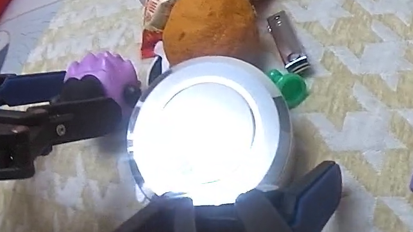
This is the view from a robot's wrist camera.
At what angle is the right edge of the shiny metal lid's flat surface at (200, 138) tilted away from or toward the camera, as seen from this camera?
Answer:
21 deg toward
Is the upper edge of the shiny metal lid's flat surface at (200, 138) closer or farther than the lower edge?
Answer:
farther
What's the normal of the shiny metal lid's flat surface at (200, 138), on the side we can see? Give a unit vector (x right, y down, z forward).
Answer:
x=-0.32, y=-0.39, z=-0.86
